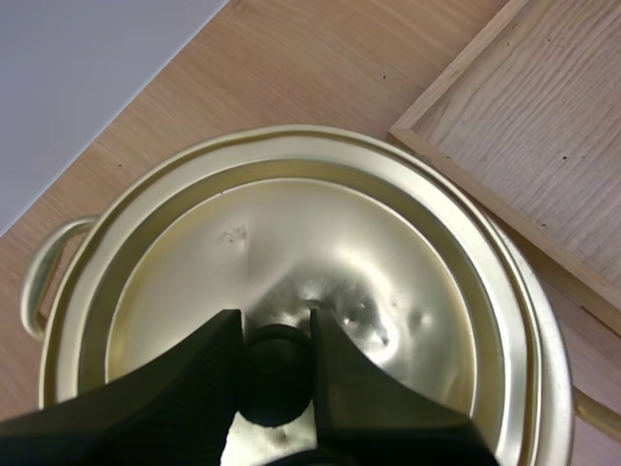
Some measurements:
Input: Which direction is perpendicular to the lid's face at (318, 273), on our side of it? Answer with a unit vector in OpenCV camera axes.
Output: x=-0.10, y=-0.11, z=-0.99
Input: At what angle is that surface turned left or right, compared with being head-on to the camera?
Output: 5° left
